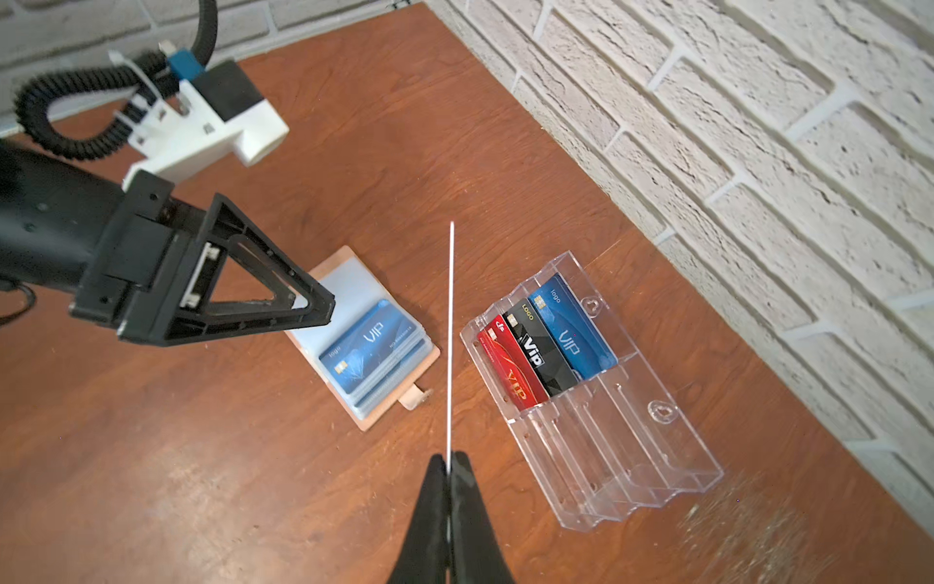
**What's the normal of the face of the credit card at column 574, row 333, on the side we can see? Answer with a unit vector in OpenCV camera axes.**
[-0.57, 0.10, -0.81]

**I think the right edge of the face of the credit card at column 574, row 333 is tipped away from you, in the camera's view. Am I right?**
No

